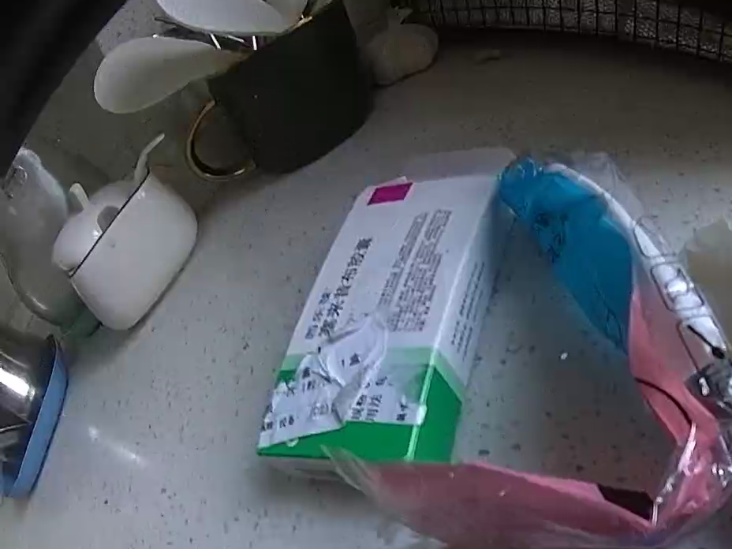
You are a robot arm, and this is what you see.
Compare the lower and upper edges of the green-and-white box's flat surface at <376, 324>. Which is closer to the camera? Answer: Lower
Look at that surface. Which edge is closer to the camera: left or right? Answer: Right
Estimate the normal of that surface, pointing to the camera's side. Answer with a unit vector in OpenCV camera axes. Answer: x=-0.40, y=-0.65, z=-0.64
